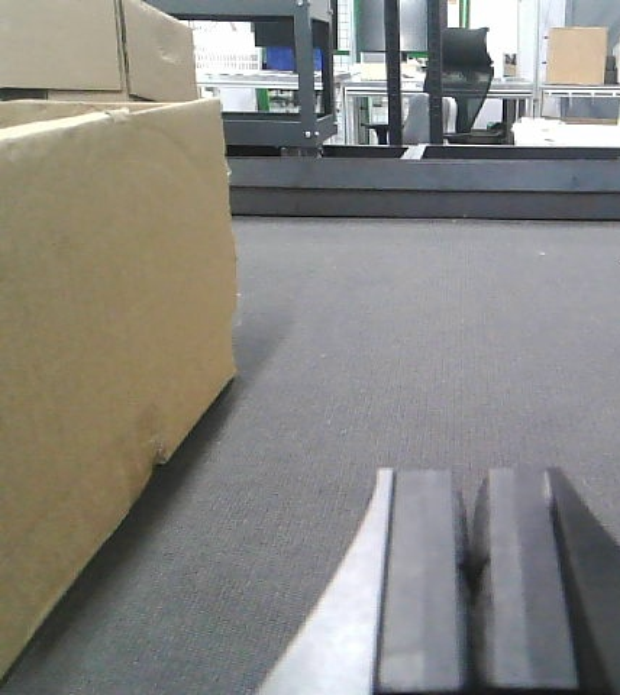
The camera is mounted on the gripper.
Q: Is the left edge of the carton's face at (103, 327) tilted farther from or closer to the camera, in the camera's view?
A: closer
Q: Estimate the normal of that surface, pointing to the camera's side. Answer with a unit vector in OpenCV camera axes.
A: (0.97, 0.07, -0.21)
